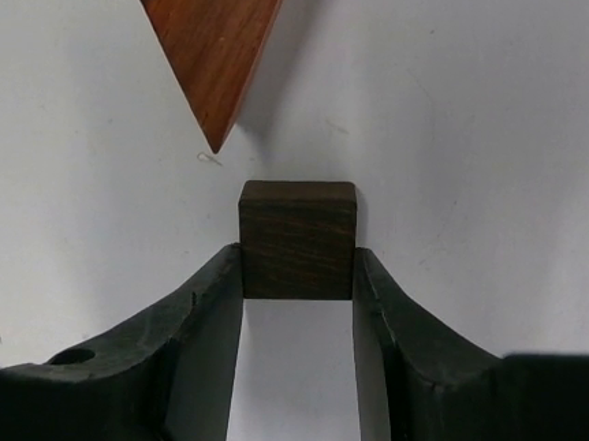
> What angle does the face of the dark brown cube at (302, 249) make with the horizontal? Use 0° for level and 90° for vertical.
2 deg
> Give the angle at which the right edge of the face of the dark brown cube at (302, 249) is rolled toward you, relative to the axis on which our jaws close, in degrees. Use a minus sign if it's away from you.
-1
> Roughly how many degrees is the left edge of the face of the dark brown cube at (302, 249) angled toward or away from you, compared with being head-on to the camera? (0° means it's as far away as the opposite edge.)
2 deg away
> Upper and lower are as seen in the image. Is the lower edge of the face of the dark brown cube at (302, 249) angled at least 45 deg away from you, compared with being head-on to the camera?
No
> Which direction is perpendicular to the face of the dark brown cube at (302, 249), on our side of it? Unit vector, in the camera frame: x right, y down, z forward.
(-0.04, 0.40, -0.91)
